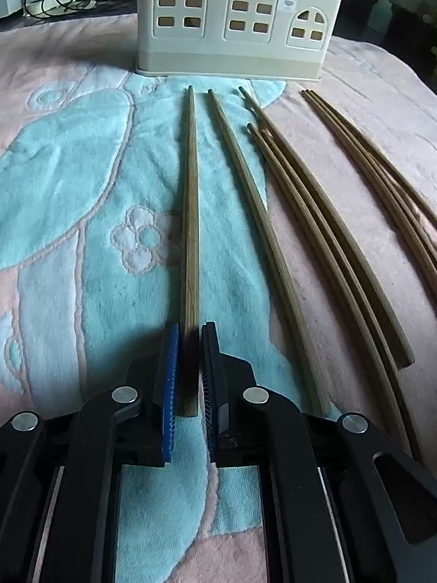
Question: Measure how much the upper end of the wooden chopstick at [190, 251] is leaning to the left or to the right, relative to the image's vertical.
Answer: 1 deg right.

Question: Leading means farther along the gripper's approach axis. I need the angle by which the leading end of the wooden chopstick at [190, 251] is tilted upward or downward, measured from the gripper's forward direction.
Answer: 40 deg up.

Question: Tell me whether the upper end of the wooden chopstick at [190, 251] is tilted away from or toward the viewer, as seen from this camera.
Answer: Away.

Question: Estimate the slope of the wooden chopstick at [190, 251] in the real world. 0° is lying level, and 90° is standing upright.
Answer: 1 deg.

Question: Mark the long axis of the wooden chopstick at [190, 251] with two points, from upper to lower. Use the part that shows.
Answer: [191, 86] and [188, 416]

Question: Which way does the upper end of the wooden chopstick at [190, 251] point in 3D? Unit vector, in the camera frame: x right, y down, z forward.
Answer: [-0.04, -0.89, 0.45]

